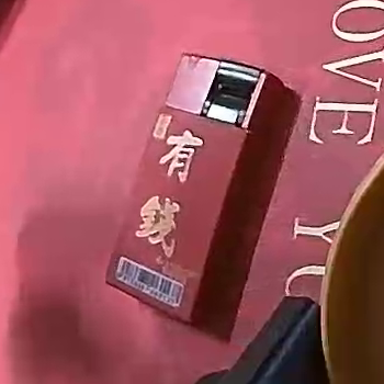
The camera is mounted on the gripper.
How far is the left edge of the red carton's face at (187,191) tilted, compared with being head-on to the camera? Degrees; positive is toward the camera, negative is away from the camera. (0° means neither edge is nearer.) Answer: -36
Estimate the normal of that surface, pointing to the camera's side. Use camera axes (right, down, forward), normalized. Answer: (-0.56, -0.22, -0.80)
